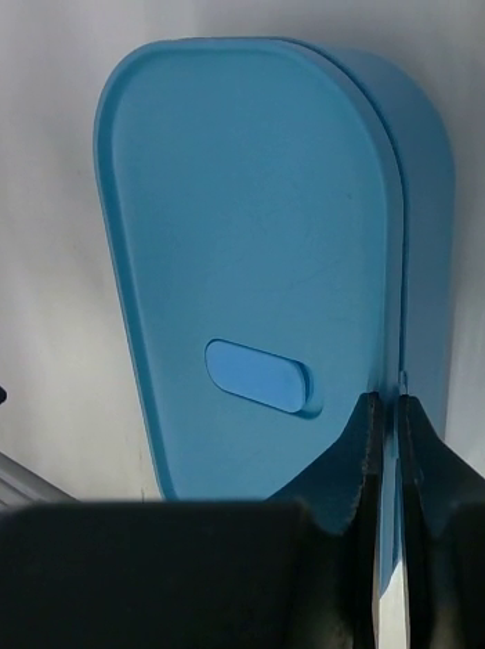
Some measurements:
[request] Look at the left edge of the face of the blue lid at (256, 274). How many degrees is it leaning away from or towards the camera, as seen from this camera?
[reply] 44 deg away
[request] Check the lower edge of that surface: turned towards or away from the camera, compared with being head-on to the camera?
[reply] Away
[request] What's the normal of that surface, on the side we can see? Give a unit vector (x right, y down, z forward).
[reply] x=-0.67, y=0.35, z=-0.65
